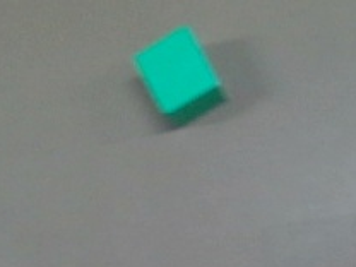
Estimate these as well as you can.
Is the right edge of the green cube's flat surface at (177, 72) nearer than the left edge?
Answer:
yes
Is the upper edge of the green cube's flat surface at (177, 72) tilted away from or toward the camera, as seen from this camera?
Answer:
away from the camera
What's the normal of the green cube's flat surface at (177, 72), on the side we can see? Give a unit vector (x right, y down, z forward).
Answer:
[-0.22, -0.14, -0.97]
